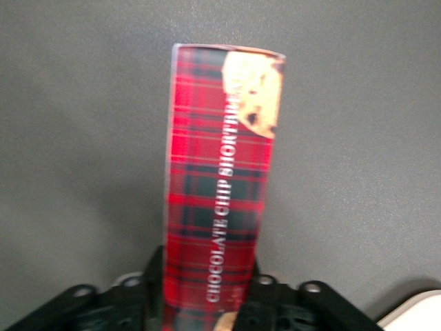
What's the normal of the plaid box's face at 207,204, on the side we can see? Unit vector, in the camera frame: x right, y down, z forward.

x=-0.01, y=0.19, z=-0.98

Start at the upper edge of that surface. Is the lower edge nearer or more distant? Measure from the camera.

more distant

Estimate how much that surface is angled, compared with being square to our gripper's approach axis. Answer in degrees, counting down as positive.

2

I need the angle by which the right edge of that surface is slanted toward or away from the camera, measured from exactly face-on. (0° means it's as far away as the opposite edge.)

4° toward

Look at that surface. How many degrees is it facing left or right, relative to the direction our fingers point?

1° left

